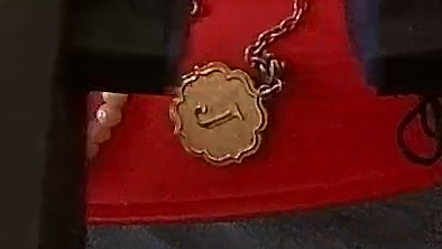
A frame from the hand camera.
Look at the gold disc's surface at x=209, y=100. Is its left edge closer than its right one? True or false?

False.

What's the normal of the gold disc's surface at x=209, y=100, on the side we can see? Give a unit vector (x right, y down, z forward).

(-0.46, 0.02, -0.89)

